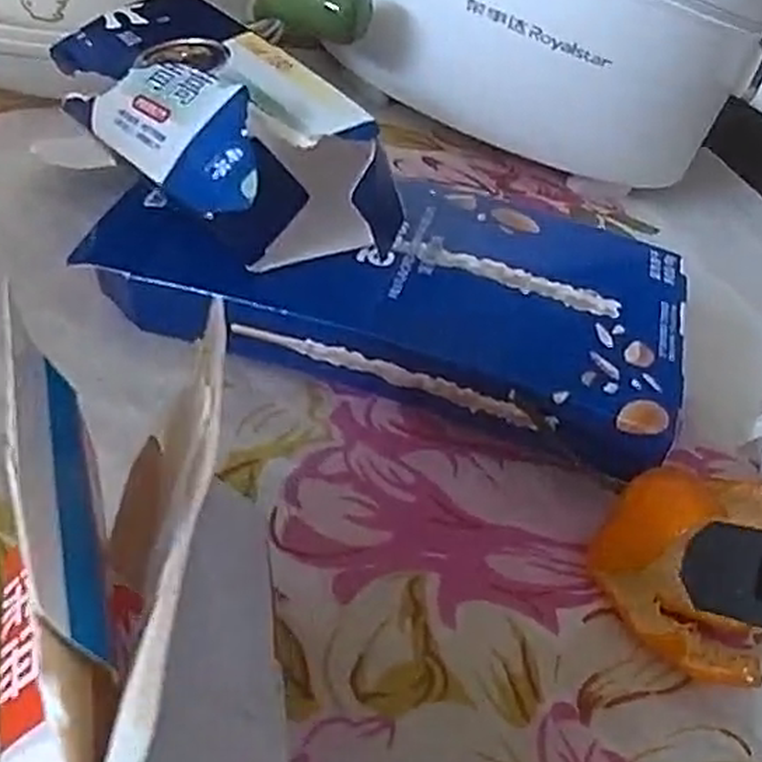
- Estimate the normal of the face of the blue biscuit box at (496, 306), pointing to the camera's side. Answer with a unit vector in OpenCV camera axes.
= x=0.12, y=-0.70, z=-0.71
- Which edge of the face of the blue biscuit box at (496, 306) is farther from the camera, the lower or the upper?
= upper
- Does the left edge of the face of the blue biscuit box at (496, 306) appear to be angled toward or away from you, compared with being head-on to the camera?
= toward
